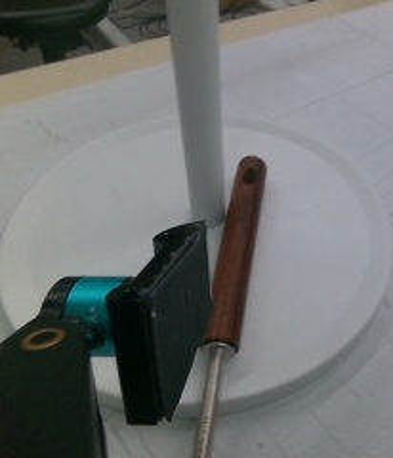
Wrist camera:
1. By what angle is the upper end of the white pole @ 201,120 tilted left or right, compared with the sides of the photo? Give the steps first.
Ends: upper 193,0; lower 209,226
Result: left by 4°
